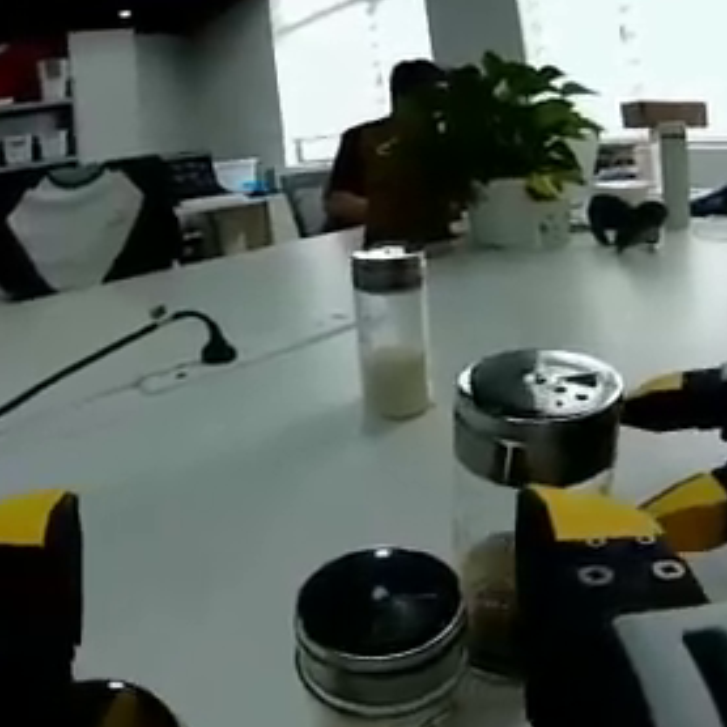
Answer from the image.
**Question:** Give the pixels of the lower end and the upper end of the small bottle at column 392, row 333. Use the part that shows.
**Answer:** column 398, row 420 and column 384, row 246

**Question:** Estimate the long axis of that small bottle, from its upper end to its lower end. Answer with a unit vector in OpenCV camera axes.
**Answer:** x=0.09, y=0.92, z=0.39

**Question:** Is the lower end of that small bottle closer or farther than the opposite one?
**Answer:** farther

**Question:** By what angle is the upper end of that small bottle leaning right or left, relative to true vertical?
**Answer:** left by 1°

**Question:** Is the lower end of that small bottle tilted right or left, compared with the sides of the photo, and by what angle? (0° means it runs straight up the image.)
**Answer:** right by 4°

